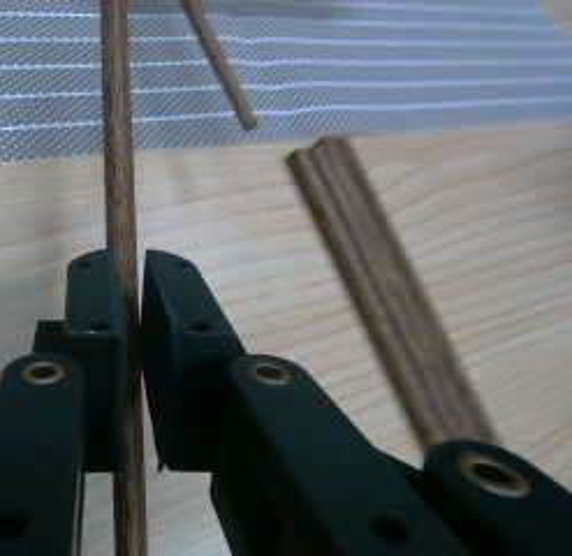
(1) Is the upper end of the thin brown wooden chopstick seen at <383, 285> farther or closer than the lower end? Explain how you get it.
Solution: Ends: upper <314, 142>; lower <461, 448>
Axis, lower to upper (right, down, forward): (-0.35, -0.91, 0.20)
Result: farther
